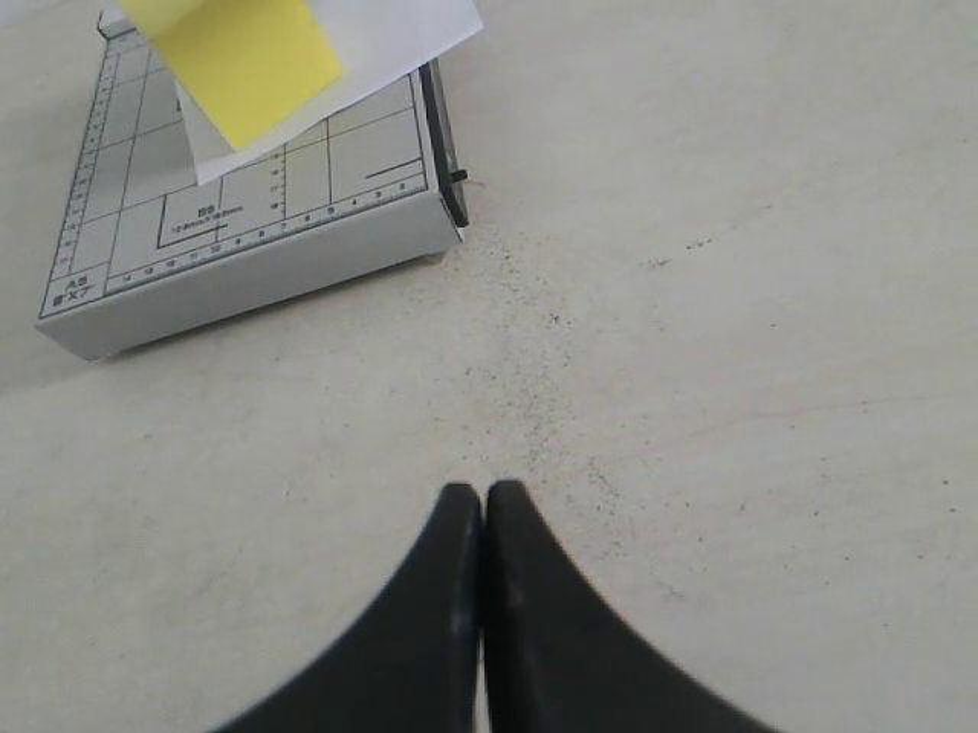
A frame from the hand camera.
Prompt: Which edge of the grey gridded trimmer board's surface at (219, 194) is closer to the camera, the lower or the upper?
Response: the lower edge

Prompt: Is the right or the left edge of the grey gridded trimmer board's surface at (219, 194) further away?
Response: the left edge

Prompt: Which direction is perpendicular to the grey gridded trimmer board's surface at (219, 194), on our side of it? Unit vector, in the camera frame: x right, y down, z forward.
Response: [-0.29, -0.50, -0.82]

